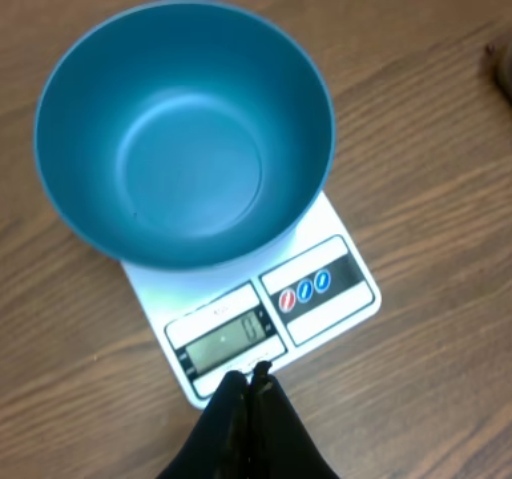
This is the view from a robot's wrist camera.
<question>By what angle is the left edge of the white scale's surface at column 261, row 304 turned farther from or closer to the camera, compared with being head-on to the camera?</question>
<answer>Closer by 7°</answer>
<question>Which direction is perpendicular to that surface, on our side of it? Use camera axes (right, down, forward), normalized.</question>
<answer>(0.10, -0.16, -0.98)</answer>
